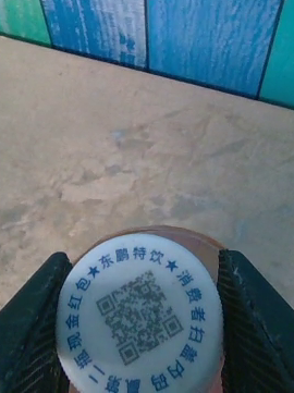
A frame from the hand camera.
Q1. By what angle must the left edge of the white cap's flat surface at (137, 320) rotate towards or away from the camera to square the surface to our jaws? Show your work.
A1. Normal (right, down, forward): (-0.03, -0.36, -0.93)
Line between the fingertips: (1.00, -0.01, -0.01)
Result: Turn it towards the camera by 1 deg

